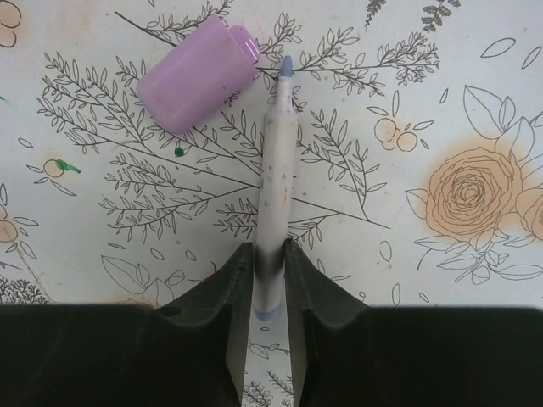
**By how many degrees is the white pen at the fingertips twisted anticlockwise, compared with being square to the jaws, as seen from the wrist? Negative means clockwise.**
-5

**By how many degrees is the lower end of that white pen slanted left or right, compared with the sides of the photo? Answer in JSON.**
{"direction": "left", "degrees": 4}

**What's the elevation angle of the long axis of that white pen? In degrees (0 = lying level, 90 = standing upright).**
1 degree

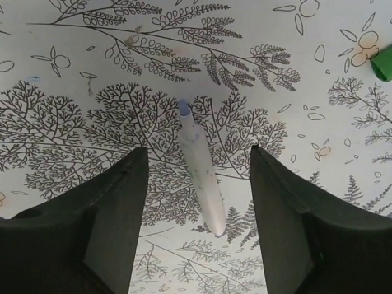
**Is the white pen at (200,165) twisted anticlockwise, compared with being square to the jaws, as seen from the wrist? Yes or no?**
yes

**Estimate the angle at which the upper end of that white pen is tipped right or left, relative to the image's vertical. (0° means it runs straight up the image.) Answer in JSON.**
{"direction": "left", "degrees": 16}

